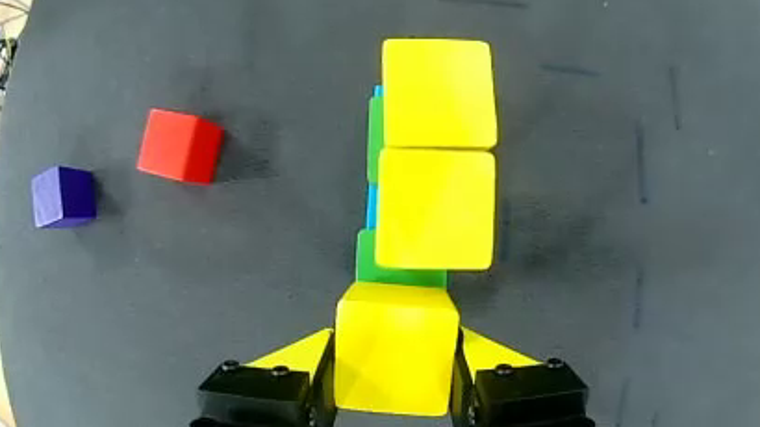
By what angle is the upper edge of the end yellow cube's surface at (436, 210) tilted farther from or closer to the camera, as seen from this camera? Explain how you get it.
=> Normal (right, down, forward): (-0.04, 0.01, -1.00)
Result: 0°.
